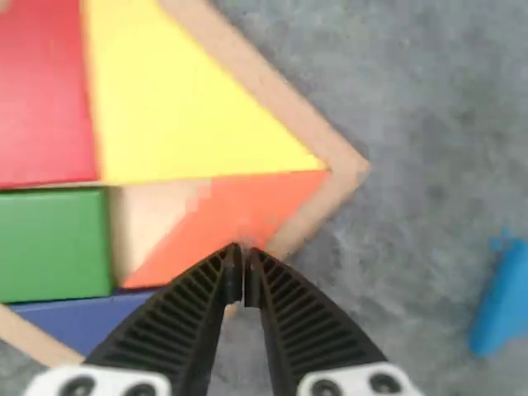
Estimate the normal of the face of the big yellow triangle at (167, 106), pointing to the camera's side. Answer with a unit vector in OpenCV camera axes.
(0.08, 0.24, -0.97)
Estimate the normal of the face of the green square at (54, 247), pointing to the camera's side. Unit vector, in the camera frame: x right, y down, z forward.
(0.07, 0.25, -0.97)
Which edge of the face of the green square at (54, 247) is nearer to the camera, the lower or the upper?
Upper.
